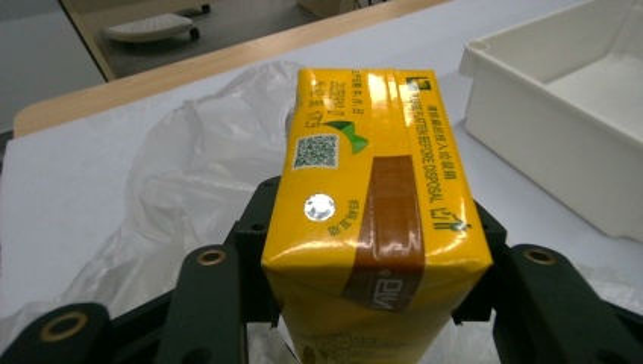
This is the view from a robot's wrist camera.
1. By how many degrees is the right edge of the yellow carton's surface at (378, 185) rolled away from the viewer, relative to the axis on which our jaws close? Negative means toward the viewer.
-1
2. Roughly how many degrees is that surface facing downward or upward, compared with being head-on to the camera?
37 degrees up
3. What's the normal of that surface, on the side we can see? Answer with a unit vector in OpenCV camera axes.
x=-0.01, y=-0.61, z=-0.79
